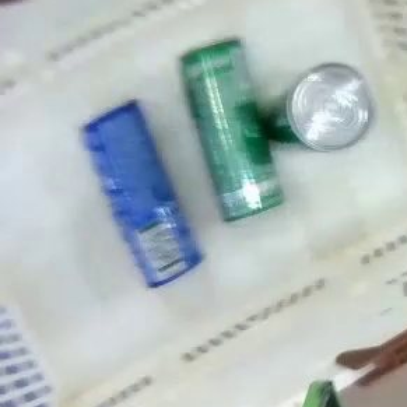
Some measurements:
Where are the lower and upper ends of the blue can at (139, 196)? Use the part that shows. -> (178, 276) and (106, 112)
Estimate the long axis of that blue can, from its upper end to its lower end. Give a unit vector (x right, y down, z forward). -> (0.43, 0.90, 0.05)
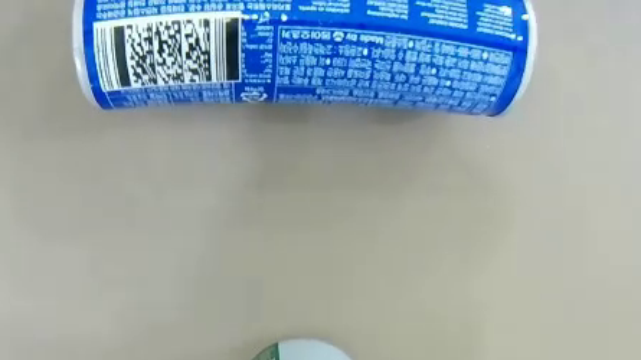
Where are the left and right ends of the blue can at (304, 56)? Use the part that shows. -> (75, 73) and (533, 77)
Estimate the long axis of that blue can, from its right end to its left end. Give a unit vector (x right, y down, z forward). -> (-1.00, 0.00, -0.08)
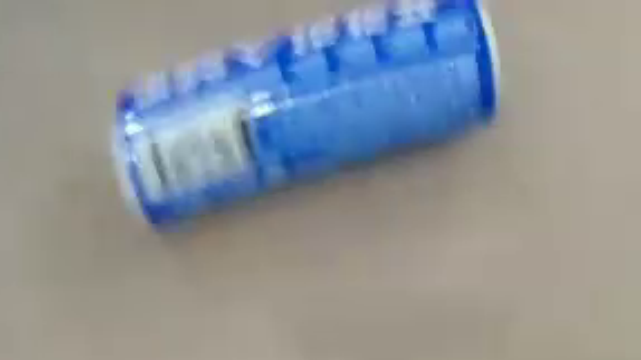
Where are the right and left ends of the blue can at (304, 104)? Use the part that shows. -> (497, 56) and (117, 172)
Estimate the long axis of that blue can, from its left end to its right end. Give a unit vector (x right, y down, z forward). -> (0.96, -0.27, -0.02)
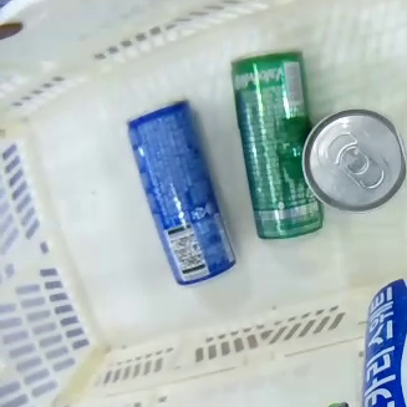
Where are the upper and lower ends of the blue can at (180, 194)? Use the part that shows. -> (161, 107) and (205, 280)
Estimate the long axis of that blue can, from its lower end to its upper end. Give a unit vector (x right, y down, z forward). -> (-0.27, -0.96, -0.09)
